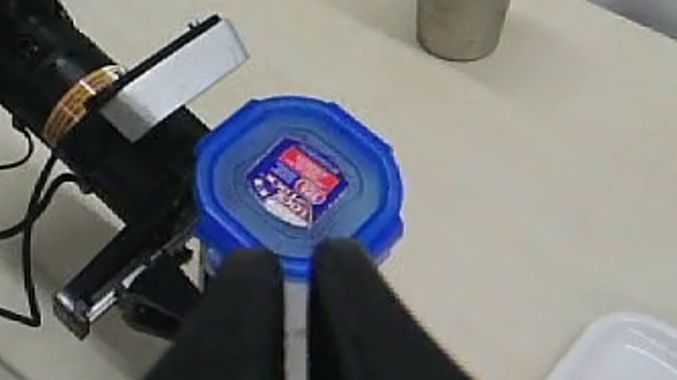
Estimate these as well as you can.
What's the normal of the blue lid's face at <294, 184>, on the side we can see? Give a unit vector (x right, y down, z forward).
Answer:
[0.07, -0.63, -0.77]
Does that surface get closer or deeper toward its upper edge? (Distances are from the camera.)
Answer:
deeper
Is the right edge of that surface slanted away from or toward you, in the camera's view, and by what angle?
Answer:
away by 3°
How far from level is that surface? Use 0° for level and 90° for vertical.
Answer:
4°
